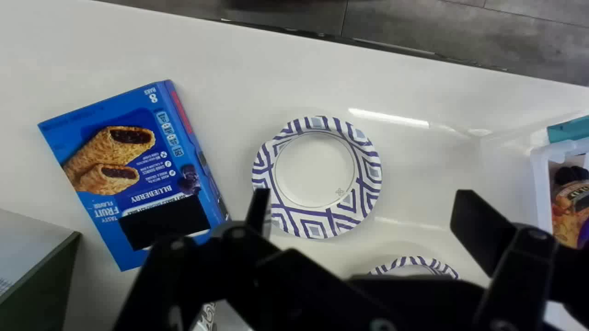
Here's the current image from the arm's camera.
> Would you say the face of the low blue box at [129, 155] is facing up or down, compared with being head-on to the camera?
Down
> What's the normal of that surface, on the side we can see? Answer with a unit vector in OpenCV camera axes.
x=0.00, y=0.30, z=-0.96
